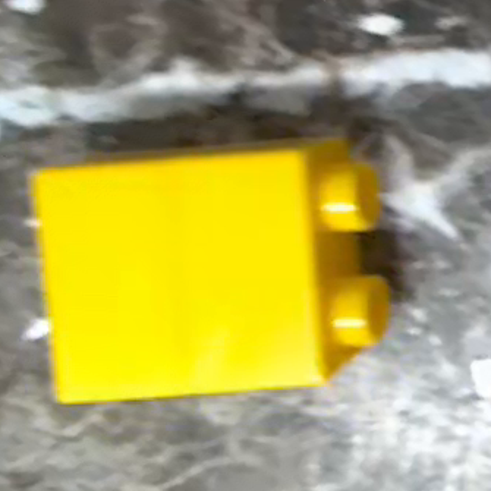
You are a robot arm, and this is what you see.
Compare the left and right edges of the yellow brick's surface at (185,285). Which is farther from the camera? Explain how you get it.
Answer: Normal (right, down, forward): [-0.46, 0.22, -0.86]
Result: the left edge
